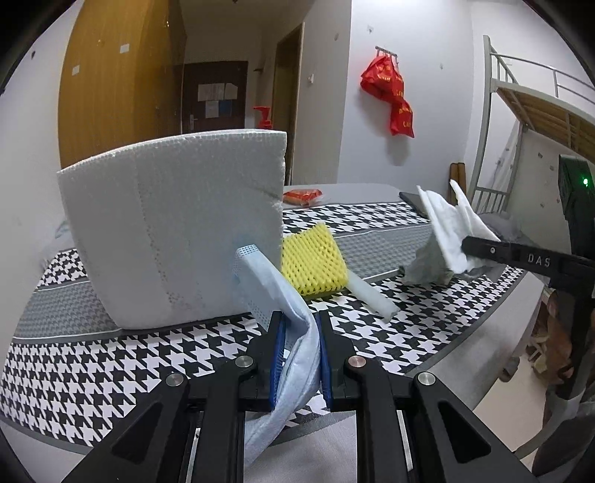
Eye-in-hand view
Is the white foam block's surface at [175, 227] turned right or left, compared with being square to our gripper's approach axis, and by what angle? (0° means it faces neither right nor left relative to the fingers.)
Right by 23 degrees.

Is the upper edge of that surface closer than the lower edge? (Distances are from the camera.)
Yes.

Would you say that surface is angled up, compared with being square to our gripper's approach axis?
No.

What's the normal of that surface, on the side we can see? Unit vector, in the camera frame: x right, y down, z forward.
(0.37, 0.48, -0.80)

